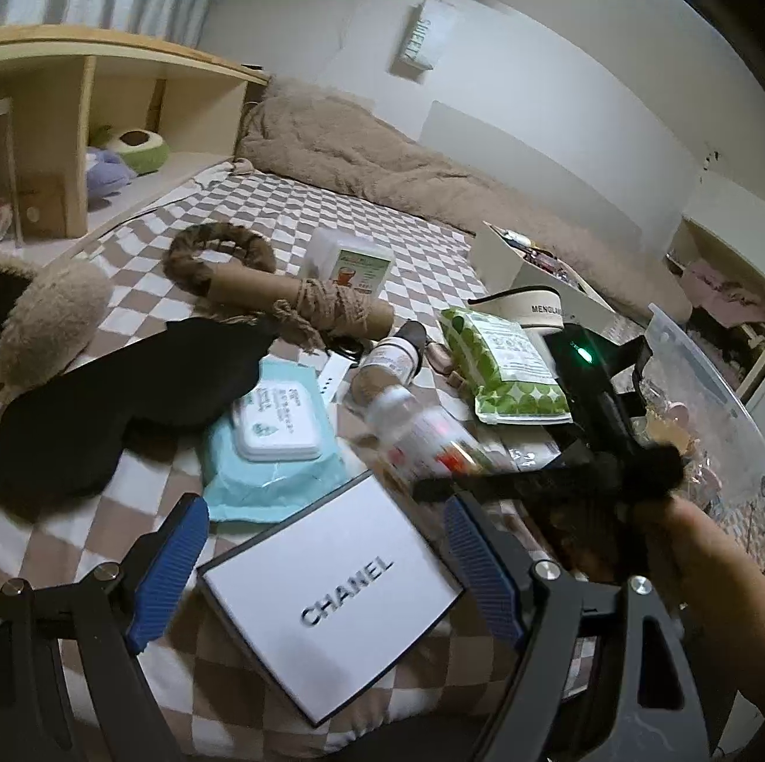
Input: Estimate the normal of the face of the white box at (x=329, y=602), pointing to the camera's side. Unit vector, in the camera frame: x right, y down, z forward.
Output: (0.40, -0.65, -0.65)
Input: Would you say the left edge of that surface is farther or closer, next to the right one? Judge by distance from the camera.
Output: Closer
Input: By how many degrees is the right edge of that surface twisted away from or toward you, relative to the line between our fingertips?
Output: 16 deg away from me
